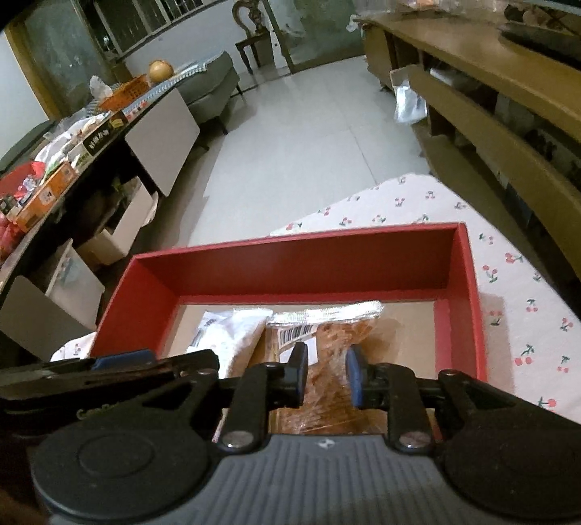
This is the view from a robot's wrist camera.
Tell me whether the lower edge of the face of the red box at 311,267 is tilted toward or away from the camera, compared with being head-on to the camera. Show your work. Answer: Normal (right, down, forward): (-0.23, 0.75, -0.62)
Result: away
